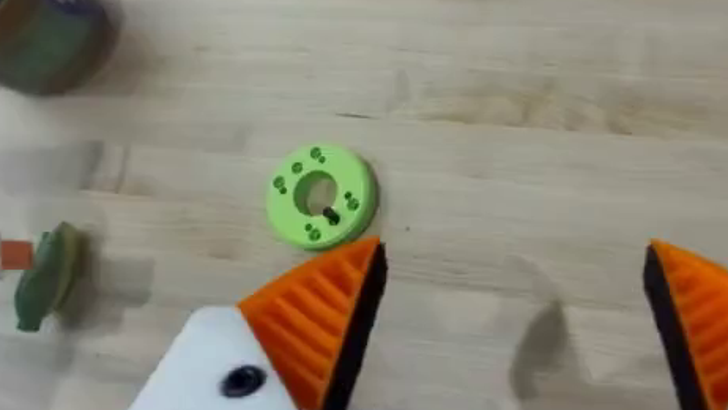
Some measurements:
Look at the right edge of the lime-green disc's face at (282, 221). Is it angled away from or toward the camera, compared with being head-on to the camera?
Toward
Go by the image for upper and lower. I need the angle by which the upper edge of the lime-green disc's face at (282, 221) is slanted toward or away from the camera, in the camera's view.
16 degrees away
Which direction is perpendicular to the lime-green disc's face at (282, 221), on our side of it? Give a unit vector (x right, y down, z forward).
(-0.39, -0.26, -0.88)
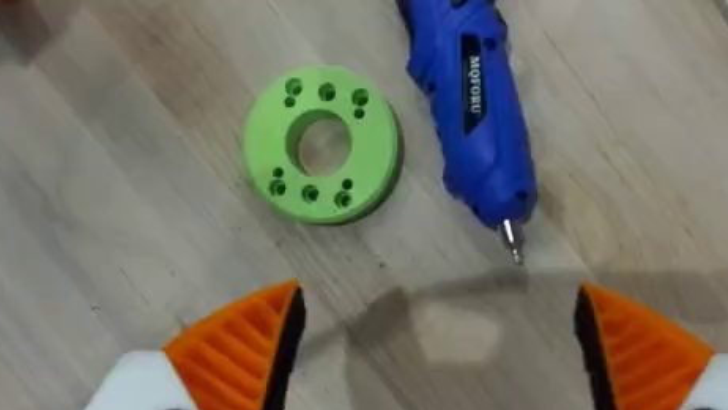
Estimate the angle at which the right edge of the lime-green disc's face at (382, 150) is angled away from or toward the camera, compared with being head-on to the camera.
8 degrees toward
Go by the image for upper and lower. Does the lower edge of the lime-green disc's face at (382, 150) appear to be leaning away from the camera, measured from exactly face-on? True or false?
False
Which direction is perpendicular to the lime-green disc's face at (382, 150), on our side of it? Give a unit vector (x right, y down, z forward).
(-0.18, -0.10, -0.98)
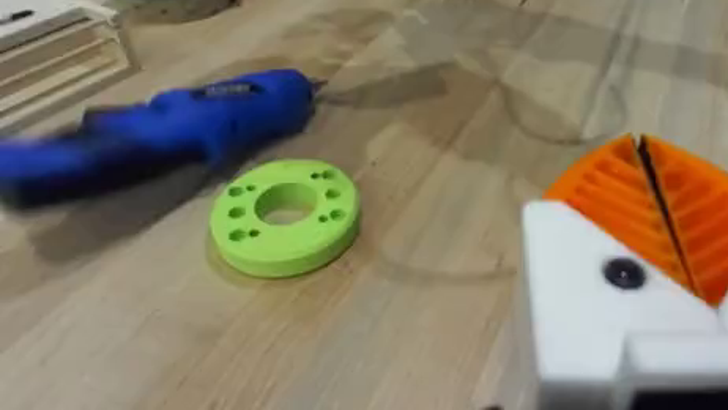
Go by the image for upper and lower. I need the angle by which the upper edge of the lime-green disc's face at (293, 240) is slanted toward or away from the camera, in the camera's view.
42 degrees away
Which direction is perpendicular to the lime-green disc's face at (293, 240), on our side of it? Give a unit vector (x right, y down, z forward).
(-0.07, -0.70, -0.71)
